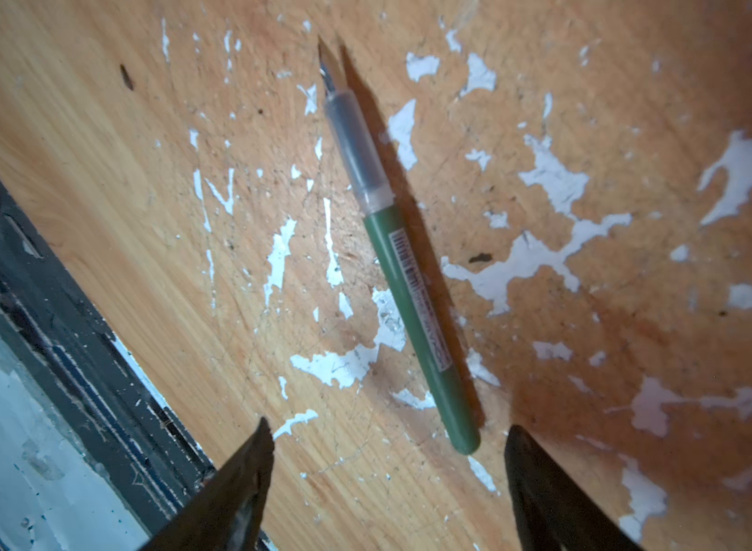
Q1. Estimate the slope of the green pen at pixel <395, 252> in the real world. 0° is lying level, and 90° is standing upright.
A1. 1 deg.

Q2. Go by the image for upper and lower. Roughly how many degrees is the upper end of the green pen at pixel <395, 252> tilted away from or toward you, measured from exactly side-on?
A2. 8 deg toward.

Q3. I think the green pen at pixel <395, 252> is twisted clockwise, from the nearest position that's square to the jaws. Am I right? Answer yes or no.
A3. No.

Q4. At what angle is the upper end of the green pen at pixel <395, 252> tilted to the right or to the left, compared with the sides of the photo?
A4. 20 deg left.

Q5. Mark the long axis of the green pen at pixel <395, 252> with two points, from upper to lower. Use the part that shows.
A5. <317, 42> and <469, 454>

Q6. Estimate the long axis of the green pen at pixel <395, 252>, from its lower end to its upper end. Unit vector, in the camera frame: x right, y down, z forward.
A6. [-0.37, -0.92, -0.14]

